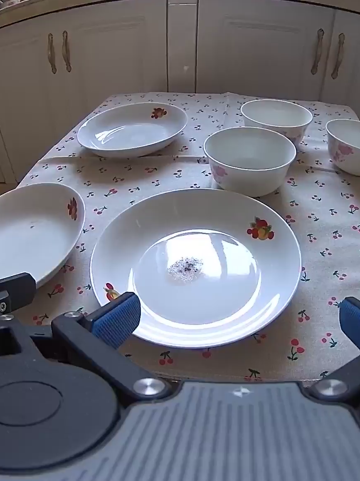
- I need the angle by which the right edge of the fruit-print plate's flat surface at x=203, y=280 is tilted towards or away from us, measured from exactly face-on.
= 3 degrees towards.
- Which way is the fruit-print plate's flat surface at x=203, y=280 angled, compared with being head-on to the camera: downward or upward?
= Up.
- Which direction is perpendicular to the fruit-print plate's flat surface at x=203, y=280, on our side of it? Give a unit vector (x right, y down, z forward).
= x=-0.09, y=-0.71, z=-0.70
